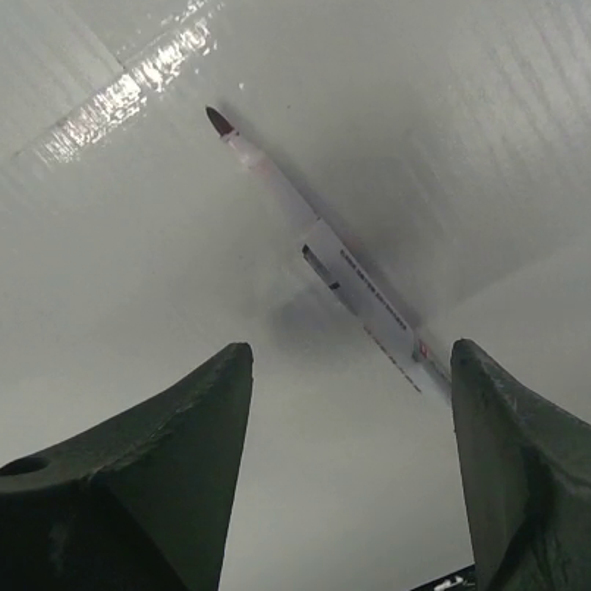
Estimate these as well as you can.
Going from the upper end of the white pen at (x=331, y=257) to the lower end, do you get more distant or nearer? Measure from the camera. More distant.
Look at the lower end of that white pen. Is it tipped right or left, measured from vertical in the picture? Right.
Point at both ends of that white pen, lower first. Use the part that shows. (x=449, y=405) and (x=211, y=105)
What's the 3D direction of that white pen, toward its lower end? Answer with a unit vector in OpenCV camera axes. [0.60, 0.69, 0.40]
